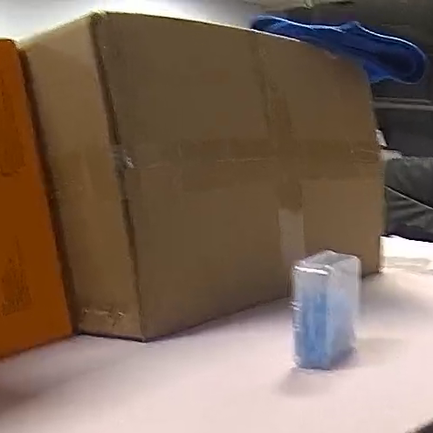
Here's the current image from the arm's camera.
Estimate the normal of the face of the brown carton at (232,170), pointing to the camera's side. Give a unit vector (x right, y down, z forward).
[0.75, -0.03, -0.66]
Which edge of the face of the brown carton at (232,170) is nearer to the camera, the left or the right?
The left edge
